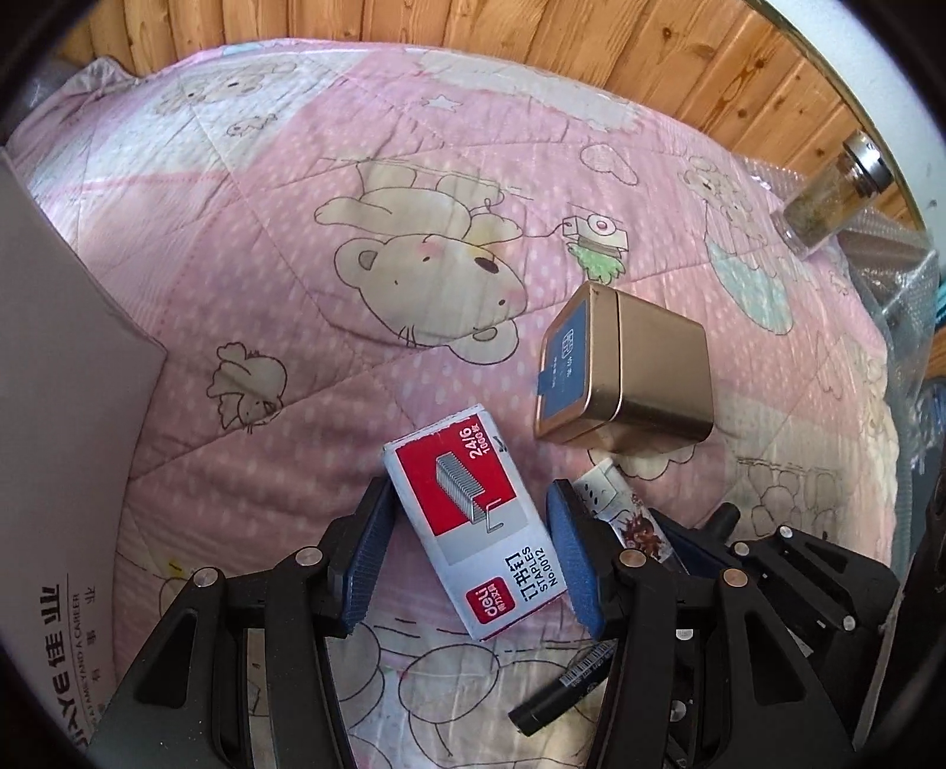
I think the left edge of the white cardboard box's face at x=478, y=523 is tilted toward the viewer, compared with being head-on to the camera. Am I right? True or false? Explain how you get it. Normal (right, down, forward): x=0.19, y=-0.32, z=-0.93
Result: True.
